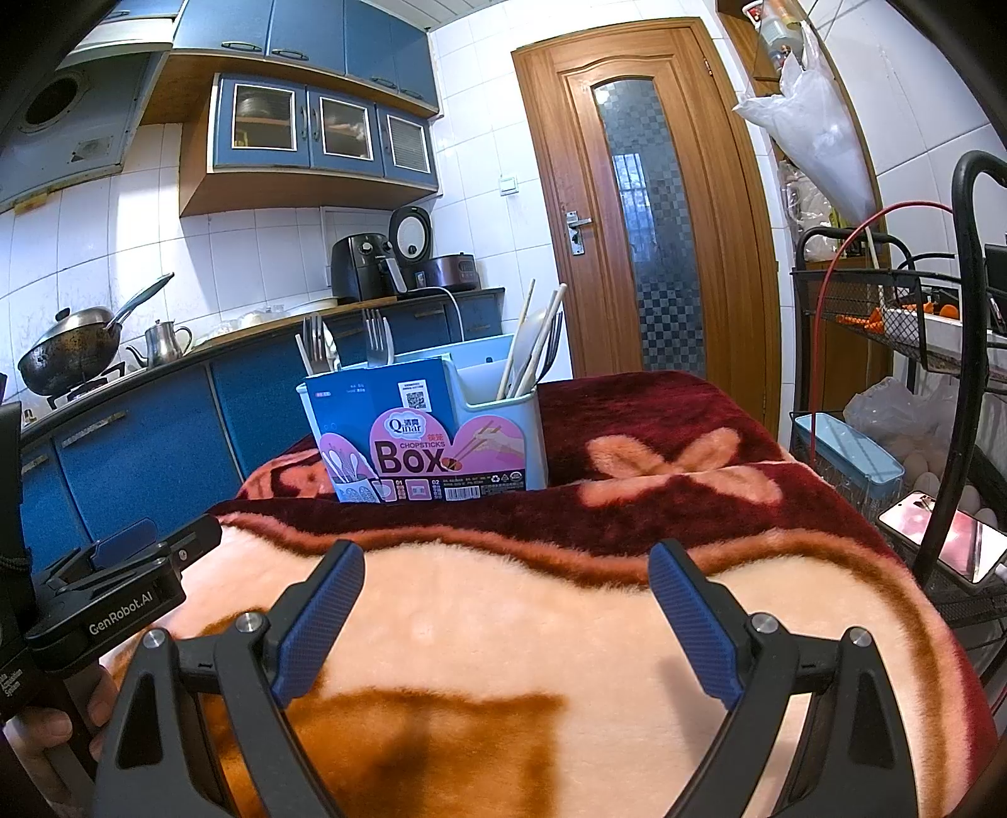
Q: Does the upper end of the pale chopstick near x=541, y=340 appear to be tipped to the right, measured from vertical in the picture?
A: yes
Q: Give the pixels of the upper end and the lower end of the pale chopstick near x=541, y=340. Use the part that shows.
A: x=562, y=282 and x=520, y=399
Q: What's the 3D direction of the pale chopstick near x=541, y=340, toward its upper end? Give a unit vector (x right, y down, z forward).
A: x=0.32, y=-0.92, z=-0.24
